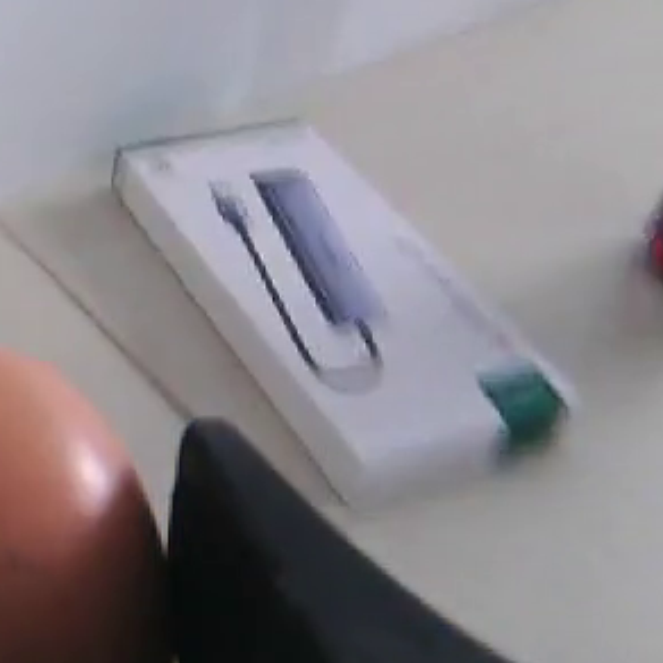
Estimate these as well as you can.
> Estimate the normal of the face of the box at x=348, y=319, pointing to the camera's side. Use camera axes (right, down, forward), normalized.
x=0.29, y=-0.70, z=-0.66
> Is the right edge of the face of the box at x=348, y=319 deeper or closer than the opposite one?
deeper
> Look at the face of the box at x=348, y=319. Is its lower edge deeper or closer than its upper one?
closer
